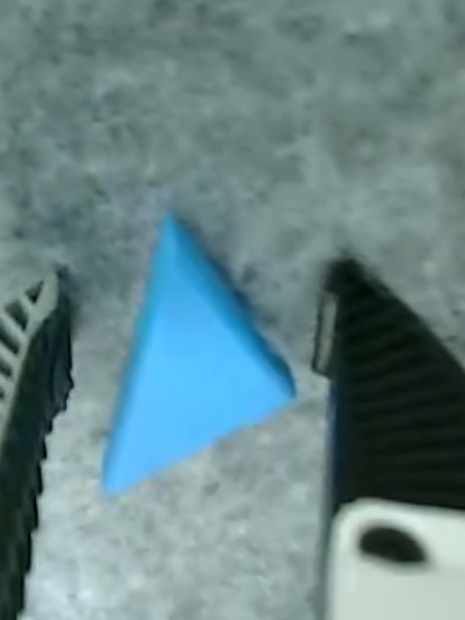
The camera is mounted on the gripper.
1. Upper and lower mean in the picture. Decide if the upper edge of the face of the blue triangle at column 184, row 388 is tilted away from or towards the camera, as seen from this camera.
towards
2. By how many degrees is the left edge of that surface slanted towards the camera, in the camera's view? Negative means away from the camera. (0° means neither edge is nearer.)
5
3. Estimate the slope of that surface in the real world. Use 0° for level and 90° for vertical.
2°
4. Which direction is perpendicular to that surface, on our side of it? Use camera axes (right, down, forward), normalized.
x=0.11, y=0.64, z=-0.76
